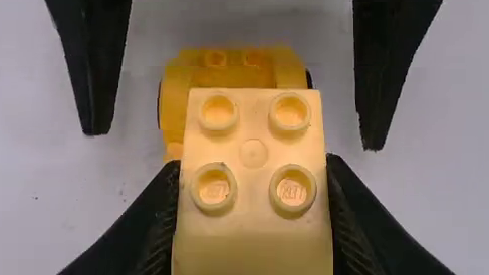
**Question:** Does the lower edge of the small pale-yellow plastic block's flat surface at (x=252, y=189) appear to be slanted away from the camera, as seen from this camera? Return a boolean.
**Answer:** false

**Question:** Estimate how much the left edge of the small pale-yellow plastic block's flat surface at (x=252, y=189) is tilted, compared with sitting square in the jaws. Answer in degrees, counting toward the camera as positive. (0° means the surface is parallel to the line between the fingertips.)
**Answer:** 1

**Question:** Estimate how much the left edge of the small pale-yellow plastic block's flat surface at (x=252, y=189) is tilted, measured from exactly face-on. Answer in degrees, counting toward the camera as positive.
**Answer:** 1

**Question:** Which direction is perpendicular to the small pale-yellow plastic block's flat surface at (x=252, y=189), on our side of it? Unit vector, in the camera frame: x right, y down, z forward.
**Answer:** (-0.01, -0.27, -0.96)

